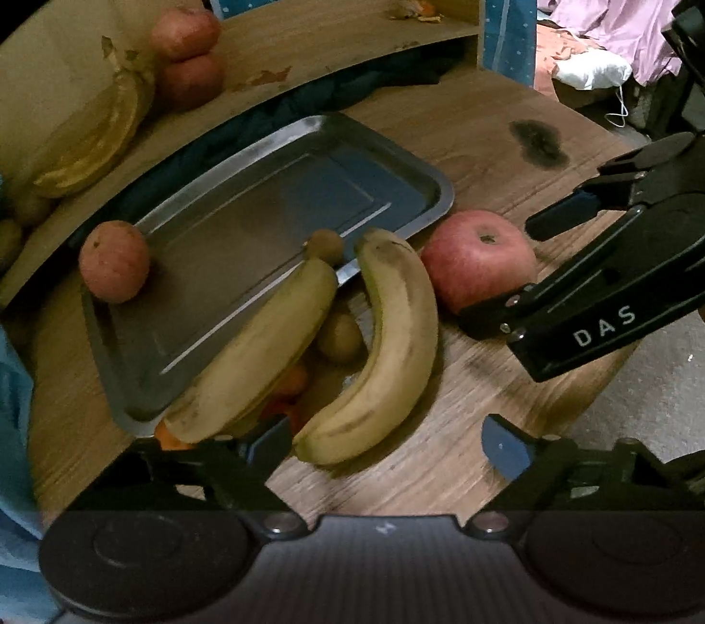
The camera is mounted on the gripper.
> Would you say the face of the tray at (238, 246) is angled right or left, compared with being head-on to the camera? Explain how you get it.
Normal (right, down, forward): [-0.13, -0.46, -0.88]
Result: left
